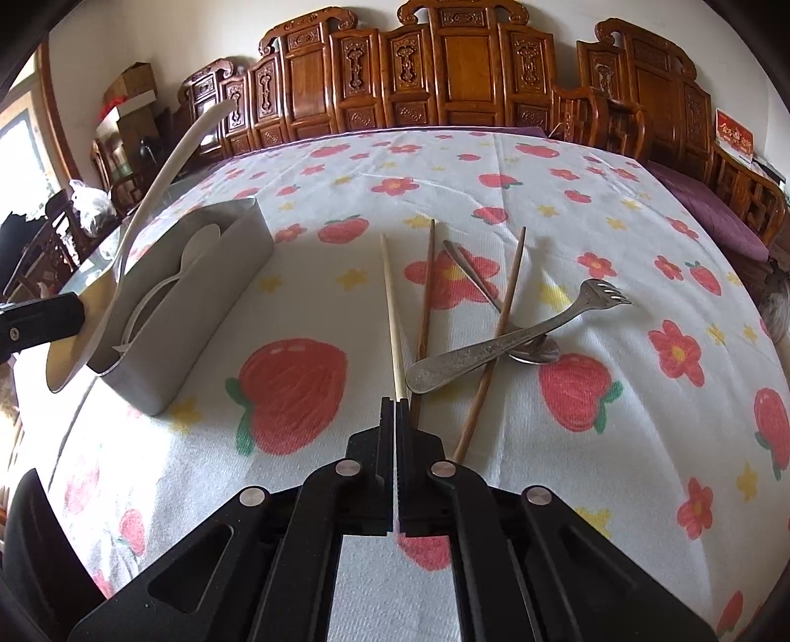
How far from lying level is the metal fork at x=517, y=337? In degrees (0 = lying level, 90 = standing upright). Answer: 2 degrees.
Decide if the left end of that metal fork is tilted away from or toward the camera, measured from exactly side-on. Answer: Toward.
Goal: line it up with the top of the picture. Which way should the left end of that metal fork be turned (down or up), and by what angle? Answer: Turn it up by 26 degrees.
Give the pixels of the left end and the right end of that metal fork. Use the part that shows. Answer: x=408, y=387 and x=622, y=282
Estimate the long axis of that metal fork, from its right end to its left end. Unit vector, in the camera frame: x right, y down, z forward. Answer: (-0.92, 0.37, -0.13)
